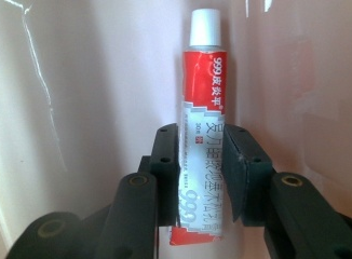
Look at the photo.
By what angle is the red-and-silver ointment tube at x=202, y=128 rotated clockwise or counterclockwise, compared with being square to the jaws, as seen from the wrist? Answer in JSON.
{"direction": "none", "degrees": 0}
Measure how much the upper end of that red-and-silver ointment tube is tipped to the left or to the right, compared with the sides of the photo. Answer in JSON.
{"direction": "right", "degrees": 1}
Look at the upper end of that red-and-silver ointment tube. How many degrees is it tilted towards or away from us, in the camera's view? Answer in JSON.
{"direction": "towards", "degrees": 19}
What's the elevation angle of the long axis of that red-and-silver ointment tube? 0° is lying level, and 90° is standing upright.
1°
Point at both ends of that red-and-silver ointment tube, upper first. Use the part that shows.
x=205, y=9 and x=199, y=246
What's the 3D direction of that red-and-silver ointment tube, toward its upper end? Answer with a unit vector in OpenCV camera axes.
[-0.01, -0.96, -0.27]
